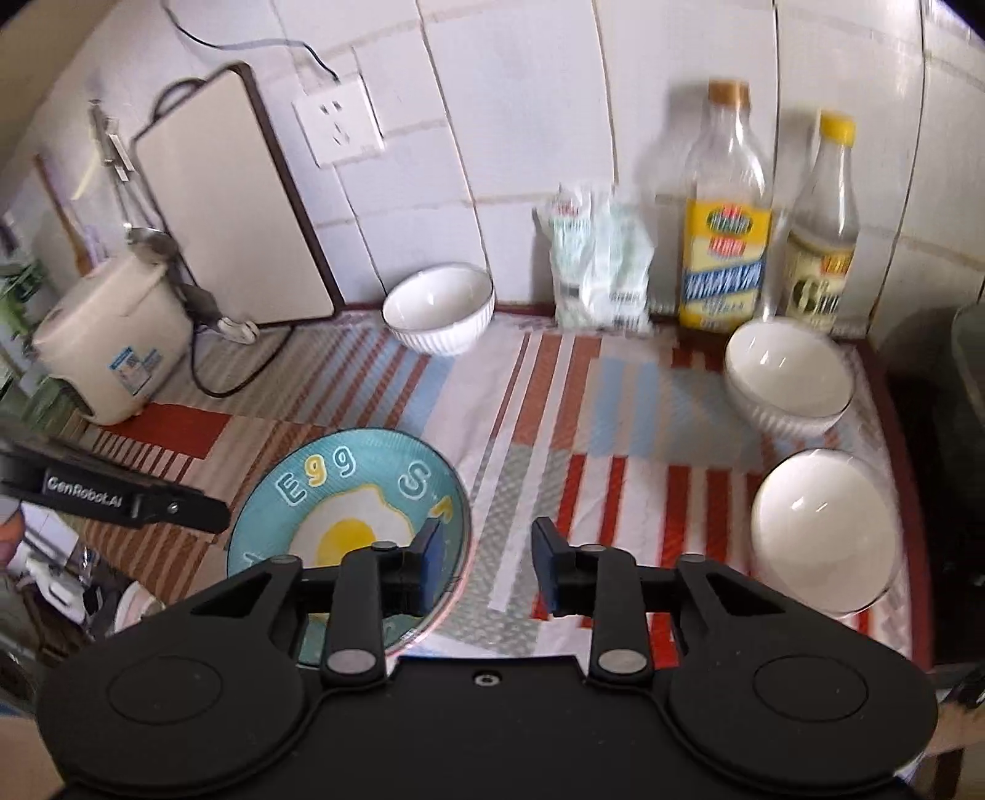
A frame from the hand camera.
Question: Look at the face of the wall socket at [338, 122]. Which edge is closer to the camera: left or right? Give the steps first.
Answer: Normal (right, down, forward): [-0.24, 0.76, -0.60]
Result: Right.

